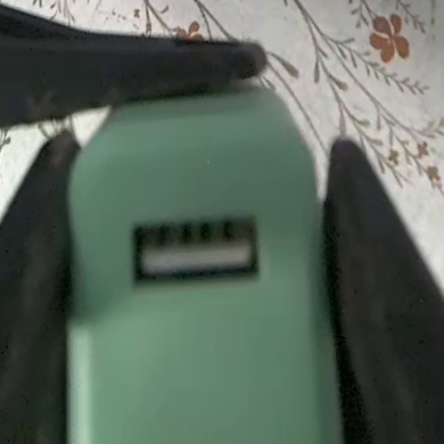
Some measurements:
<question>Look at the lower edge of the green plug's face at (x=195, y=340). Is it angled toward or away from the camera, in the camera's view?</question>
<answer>away</answer>
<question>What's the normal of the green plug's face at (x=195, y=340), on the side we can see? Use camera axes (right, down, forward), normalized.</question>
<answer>[0.02, 0.22, -0.97]</answer>
